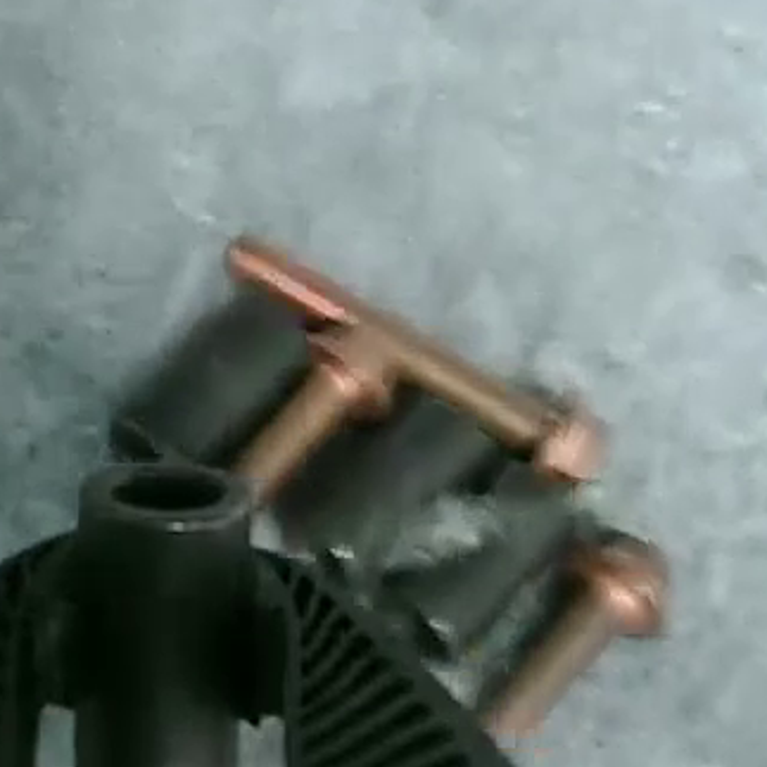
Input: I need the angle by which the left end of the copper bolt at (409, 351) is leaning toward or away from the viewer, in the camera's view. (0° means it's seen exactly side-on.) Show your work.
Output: Ends: left (231, 244); right (599, 464)
Axis, right to left (right, down, forward): [-0.85, -0.52, 0.04]
Result: 2 degrees away
